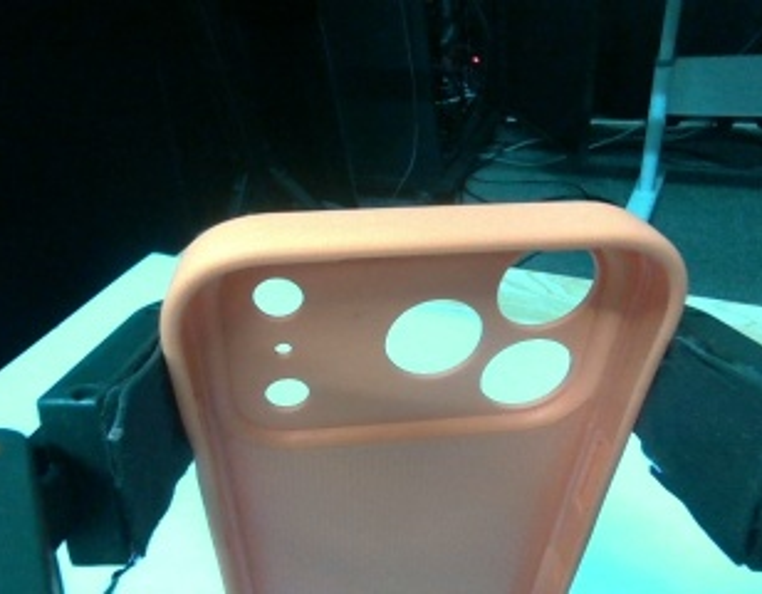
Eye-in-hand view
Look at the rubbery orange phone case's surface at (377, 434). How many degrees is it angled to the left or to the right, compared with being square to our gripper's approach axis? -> 3° right
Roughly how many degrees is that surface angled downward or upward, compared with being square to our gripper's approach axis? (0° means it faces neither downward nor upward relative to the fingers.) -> 8° down
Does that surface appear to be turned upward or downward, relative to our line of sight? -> Down
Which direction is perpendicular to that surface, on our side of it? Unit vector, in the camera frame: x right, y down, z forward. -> x=0.10, y=0.42, z=-0.90
